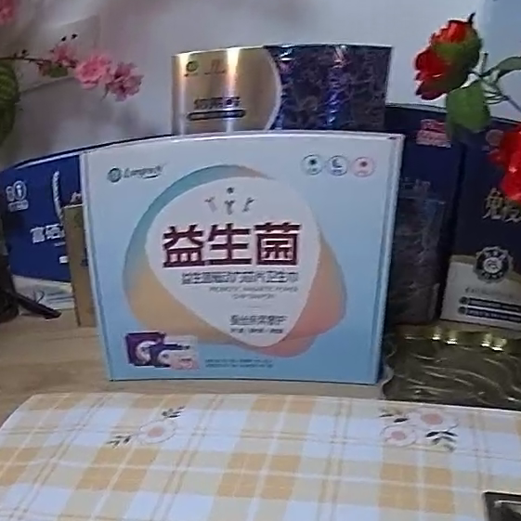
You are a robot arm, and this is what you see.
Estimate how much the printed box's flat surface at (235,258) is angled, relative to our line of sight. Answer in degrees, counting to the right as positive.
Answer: -14
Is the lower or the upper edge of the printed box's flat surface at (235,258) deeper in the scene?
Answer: lower
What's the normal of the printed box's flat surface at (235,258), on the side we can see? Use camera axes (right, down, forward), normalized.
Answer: x=-0.19, y=0.29, z=-0.94
